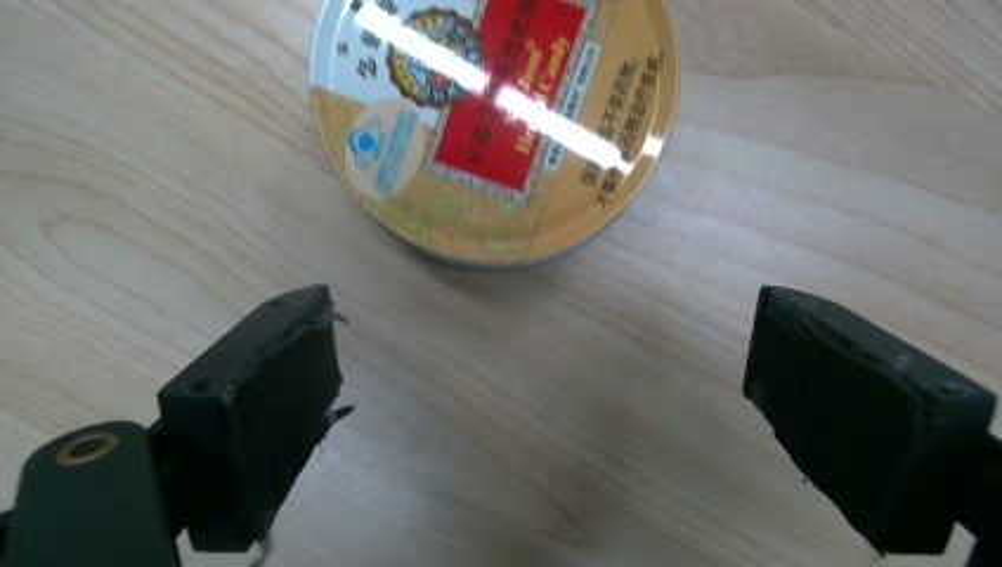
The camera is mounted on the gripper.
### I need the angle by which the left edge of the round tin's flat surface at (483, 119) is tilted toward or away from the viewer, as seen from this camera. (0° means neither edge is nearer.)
2° away

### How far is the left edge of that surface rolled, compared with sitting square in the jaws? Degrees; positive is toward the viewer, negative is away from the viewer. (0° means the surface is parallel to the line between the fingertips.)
0

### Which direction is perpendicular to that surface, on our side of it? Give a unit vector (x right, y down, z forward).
x=0.00, y=0.07, z=-1.00

